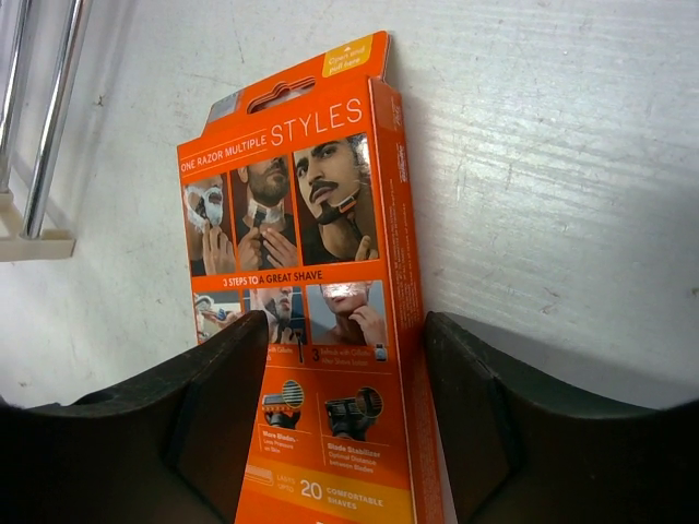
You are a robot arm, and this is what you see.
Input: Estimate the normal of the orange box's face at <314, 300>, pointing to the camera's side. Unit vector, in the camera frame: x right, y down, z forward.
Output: (-0.56, 0.06, -0.83)
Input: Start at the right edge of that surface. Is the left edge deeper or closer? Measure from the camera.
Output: Deeper
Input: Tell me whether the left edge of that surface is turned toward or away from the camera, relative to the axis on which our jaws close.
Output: Away from the camera
